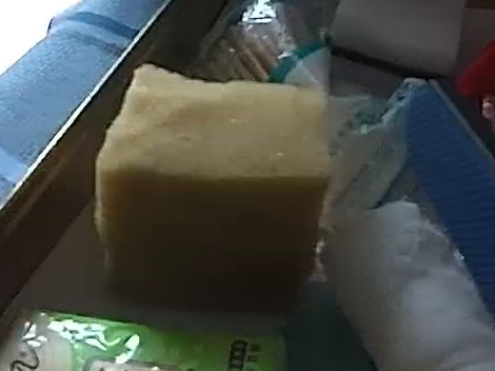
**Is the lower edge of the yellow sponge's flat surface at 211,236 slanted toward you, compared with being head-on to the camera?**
no

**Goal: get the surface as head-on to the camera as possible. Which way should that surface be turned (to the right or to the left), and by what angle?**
turn it to the left by 1°

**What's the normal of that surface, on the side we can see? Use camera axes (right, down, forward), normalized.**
(0.06, 0.70, -0.71)

